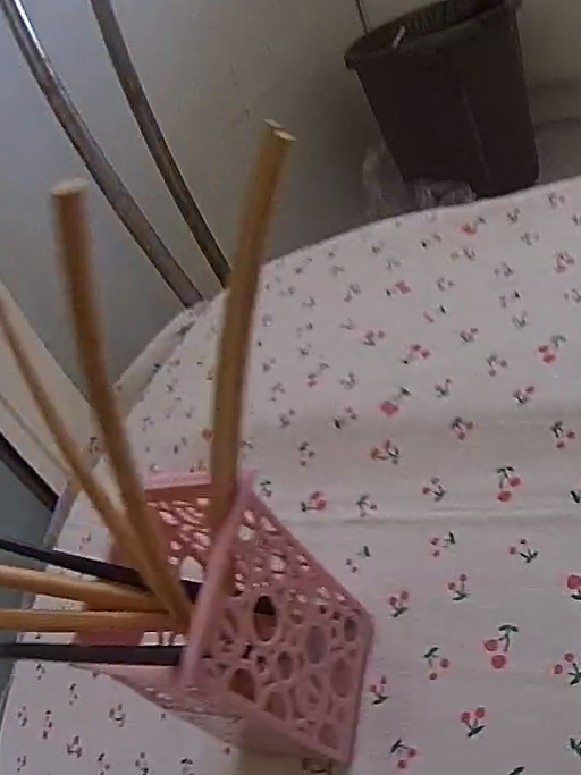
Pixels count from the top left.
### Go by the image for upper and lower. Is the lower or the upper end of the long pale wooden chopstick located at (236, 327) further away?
the lower end

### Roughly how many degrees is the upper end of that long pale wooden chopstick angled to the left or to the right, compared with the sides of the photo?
8° to the right

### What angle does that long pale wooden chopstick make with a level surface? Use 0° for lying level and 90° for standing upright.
49°

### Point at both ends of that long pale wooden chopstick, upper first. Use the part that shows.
(279, 125) and (223, 534)

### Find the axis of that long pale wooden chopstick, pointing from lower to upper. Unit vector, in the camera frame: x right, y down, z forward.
(0.12, -0.90, -0.42)

